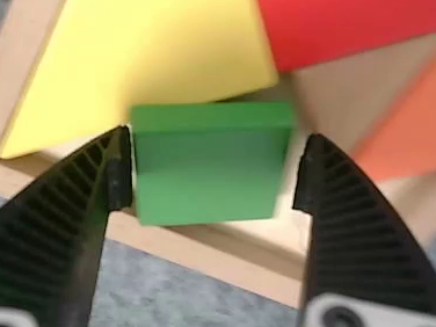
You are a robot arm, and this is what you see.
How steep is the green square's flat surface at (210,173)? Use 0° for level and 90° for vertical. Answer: 8 degrees
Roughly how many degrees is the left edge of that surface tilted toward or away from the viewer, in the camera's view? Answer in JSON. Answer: {"direction": "toward", "degrees": 6}
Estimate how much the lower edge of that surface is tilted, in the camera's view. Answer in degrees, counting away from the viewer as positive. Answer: 45
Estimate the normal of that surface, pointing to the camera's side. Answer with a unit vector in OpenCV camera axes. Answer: (0.08, 0.69, -0.72)
